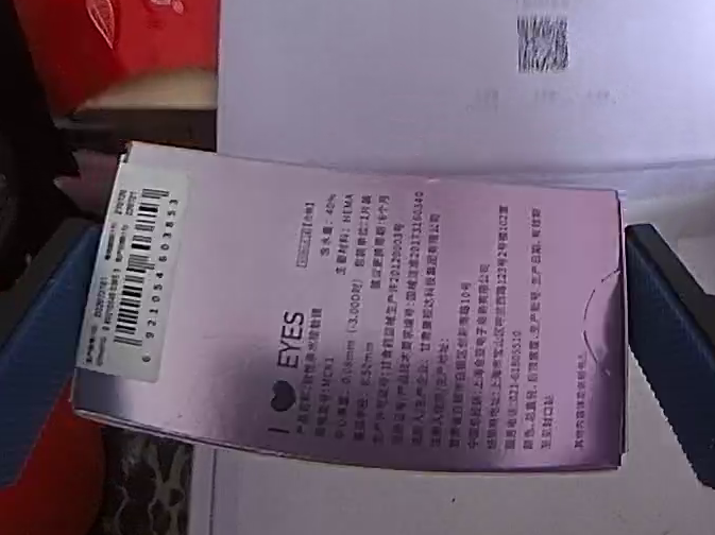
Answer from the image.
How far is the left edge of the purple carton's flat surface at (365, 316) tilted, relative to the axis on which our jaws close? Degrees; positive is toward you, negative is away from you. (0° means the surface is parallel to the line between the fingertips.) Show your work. Normal (right, down, forward): (0.03, -0.22, -0.98)
Line between the fingertips: (1.00, 0.00, 0.02)
Result: 0
